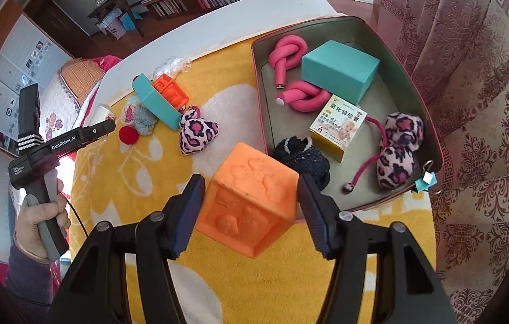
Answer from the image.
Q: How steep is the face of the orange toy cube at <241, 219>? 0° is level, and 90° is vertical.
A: 32°
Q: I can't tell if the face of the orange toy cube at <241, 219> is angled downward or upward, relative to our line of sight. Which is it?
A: down
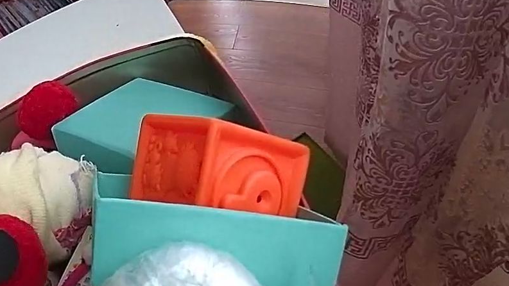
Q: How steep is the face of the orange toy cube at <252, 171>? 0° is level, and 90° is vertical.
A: 64°
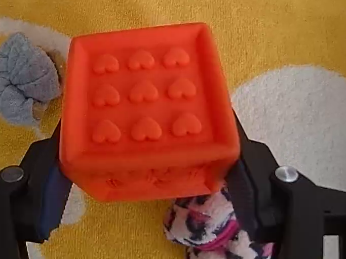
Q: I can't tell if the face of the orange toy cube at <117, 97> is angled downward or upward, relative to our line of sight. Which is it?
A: up
